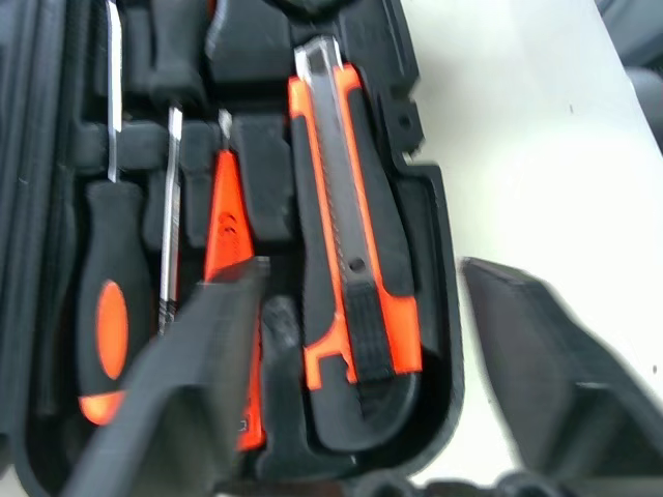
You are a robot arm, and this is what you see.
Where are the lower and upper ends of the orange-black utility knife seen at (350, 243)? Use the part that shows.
(377, 448) and (322, 37)

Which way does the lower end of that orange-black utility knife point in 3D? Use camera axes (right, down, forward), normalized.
x=0.11, y=0.94, z=-0.31

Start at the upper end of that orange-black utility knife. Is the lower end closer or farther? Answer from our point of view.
closer

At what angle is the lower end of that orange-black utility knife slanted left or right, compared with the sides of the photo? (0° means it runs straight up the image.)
right by 8 degrees

